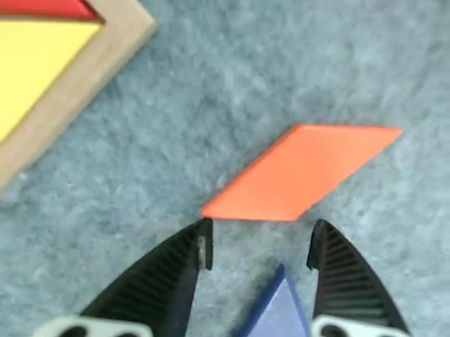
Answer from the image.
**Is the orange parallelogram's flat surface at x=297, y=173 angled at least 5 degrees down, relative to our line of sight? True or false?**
true

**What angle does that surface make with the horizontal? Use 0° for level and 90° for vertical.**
5 degrees

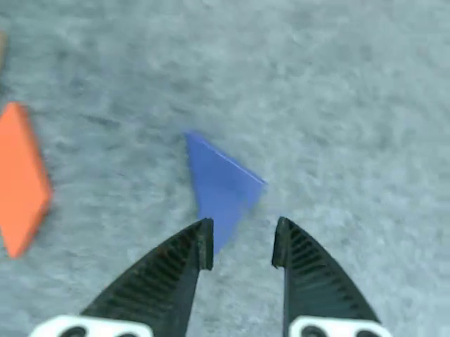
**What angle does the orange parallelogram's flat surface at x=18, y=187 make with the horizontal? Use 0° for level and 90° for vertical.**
1 degree

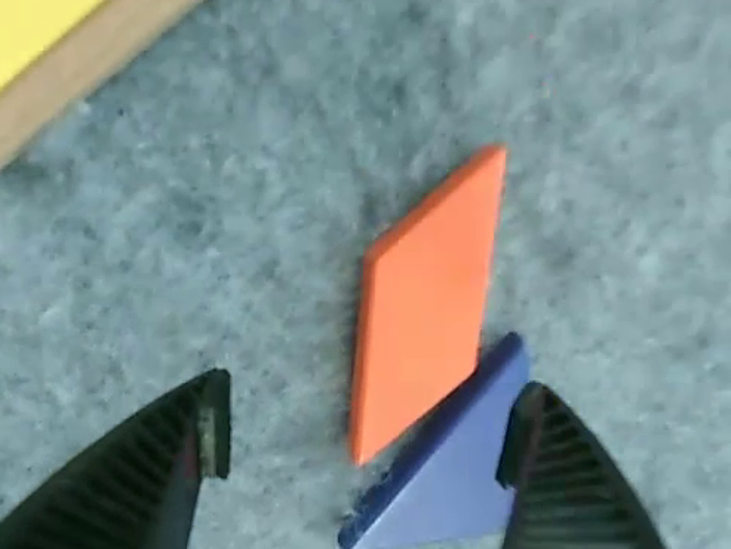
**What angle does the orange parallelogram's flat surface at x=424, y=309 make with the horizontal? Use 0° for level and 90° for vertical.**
3 degrees

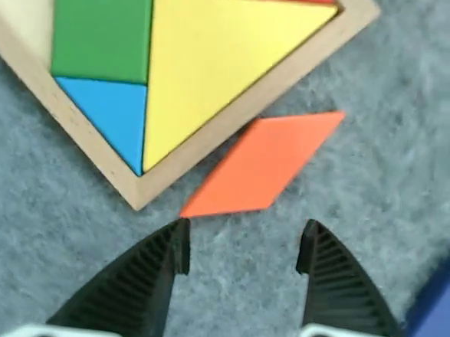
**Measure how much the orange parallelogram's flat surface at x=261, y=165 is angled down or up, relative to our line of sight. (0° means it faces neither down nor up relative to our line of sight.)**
down by 10 degrees

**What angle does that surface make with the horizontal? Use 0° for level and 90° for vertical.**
5 degrees

